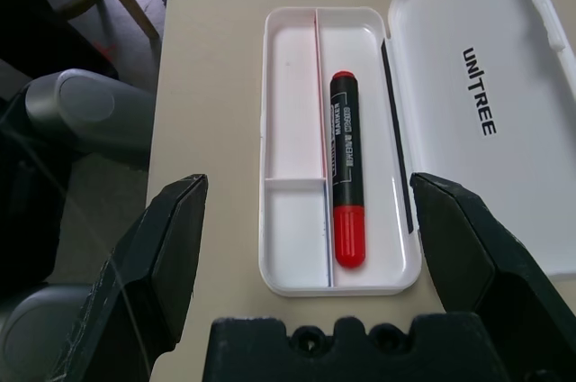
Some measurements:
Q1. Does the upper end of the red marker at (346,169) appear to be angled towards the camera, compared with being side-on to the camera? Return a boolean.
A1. False

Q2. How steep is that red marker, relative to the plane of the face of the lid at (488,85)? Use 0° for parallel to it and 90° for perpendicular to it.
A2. 0°.

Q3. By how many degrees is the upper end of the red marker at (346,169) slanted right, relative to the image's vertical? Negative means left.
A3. -3

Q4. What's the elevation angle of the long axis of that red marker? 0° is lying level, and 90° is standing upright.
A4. 2°.

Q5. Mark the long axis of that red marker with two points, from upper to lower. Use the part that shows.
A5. (342,71) and (351,268)

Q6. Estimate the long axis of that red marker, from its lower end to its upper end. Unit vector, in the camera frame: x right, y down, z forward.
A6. (0.02, -0.96, 0.29)

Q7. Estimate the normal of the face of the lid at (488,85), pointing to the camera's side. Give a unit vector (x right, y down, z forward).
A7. (-0.89, -0.15, -0.44)

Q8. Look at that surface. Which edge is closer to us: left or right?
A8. Right.

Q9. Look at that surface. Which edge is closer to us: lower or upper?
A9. Lower.

